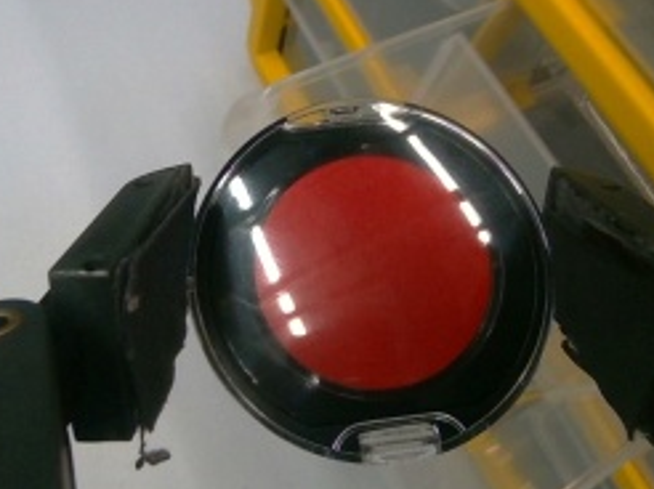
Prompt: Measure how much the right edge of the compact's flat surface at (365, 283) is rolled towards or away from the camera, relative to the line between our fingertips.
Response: 1° towards

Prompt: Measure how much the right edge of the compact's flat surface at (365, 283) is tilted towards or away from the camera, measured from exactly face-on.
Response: 4° away

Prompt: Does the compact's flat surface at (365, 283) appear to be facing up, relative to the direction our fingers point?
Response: yes

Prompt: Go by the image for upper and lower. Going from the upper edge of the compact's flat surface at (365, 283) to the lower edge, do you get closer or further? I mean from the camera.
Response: closer

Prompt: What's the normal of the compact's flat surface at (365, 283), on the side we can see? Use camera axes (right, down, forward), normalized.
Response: x=0.01, y=-0.26, z=-0.97

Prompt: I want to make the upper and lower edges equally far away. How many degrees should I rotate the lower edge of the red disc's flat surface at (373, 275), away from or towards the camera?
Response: turn it 12° away from the camera

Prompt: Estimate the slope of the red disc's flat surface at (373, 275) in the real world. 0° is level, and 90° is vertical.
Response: 12°

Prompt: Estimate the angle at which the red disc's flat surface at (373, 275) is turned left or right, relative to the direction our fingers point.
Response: 1° left

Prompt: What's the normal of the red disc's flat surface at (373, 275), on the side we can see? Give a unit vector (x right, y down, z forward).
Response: x=0.03, y=-0.25, z=-0.97

